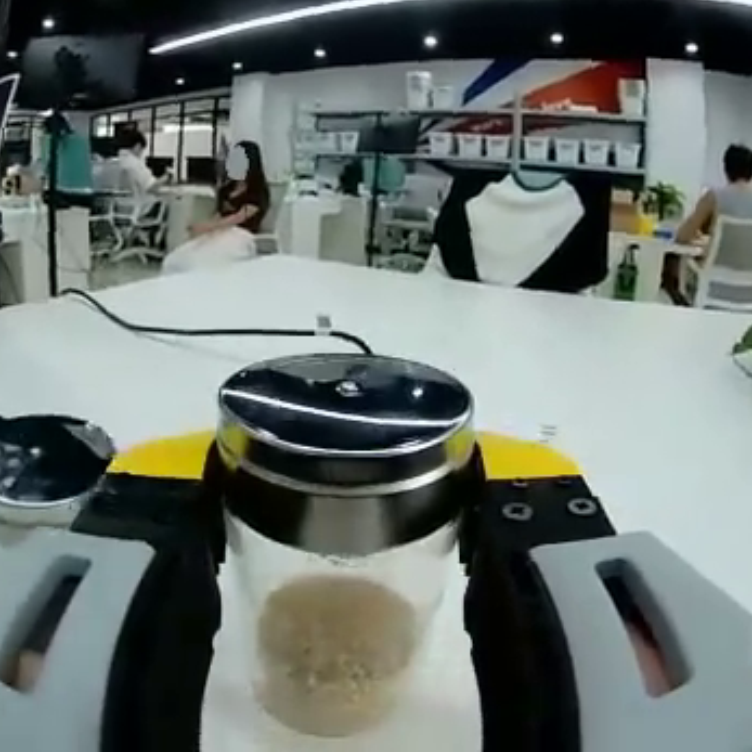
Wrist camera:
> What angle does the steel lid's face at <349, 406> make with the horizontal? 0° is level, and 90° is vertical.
4°
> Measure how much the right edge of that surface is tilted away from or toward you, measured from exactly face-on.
2° away from me
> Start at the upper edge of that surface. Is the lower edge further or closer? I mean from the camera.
Closer
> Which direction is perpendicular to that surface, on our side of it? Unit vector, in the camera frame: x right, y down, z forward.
x=0.04, y=-0.88, z=-0.47
